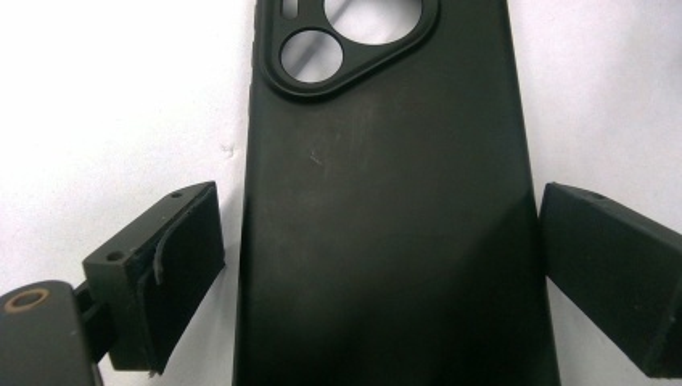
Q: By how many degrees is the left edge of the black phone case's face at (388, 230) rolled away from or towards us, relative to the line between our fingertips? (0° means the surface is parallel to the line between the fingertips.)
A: away by 2 degrees
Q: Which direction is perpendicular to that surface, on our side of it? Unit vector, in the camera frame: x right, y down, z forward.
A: [-0.03, -0.19, -0.98]
